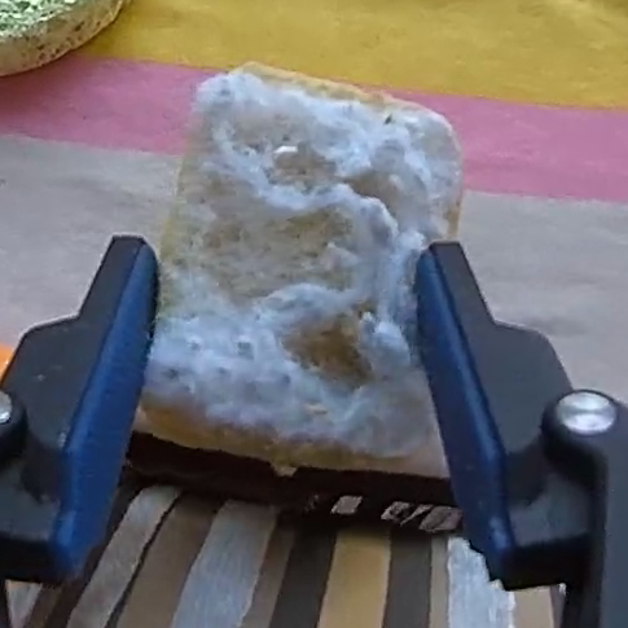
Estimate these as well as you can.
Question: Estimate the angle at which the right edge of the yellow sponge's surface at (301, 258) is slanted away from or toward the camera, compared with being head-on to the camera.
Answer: 1 degree away from the camera

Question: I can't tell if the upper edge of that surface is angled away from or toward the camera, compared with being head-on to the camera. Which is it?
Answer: away from the camera

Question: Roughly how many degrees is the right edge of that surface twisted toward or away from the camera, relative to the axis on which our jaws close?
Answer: 0 degrees

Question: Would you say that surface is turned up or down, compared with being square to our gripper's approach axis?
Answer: up

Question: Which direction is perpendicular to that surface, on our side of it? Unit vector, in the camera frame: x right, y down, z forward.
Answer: (0.04, -0.15, -0.99)

